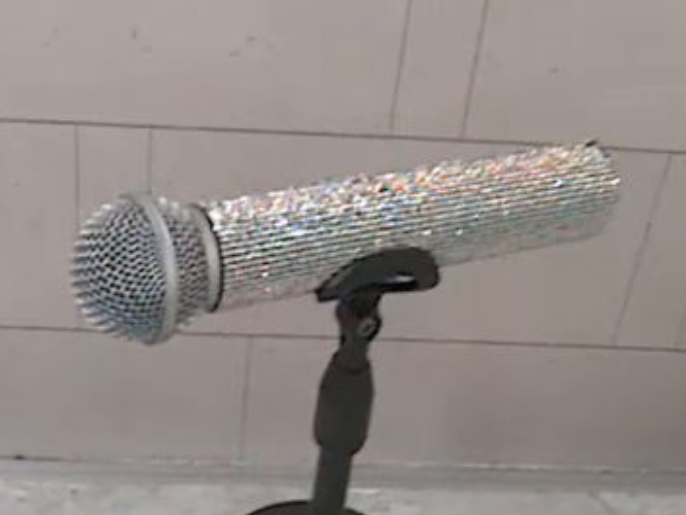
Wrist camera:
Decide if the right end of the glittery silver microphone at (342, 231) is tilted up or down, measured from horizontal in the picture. Up.
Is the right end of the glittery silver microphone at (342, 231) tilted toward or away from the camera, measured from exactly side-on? Away.
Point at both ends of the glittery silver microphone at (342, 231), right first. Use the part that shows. (619, 179) and (73, 281)
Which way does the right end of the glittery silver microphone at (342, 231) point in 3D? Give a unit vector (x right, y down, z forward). [0.87, -0.16, 0.46]
